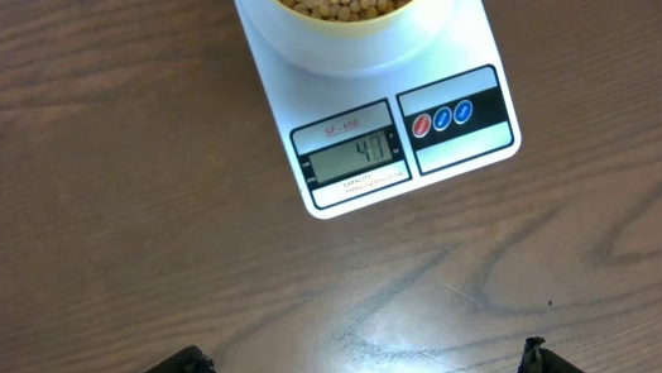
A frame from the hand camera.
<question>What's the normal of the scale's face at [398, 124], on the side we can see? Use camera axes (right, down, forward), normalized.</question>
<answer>x=-0.05, y=0.02, z=-1.00</answer>
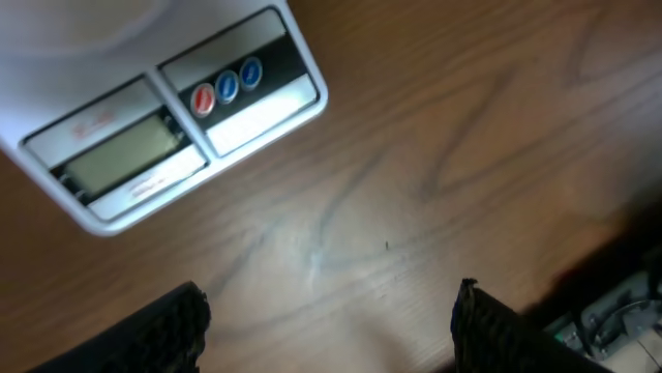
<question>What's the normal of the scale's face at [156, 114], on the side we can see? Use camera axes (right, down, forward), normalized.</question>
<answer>x=0.28, y=0.32, z=-0.90</answer>
